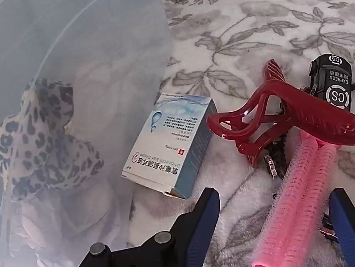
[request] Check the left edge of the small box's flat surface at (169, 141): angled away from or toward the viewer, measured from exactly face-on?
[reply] away
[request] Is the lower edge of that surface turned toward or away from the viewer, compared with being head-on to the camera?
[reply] toward
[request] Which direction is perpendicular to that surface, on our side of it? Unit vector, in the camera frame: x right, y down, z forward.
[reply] [-0.38, -0.52, -0.77]
